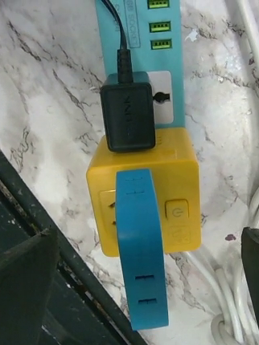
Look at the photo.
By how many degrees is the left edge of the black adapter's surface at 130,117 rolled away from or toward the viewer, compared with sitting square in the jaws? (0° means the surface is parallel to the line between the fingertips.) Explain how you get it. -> Normal (right, down, forward): (-0.08, 0.40, -0.92)
Line between the fingertips: (0.99, -0.02, -0.12)
Result: 1° toward the viewer
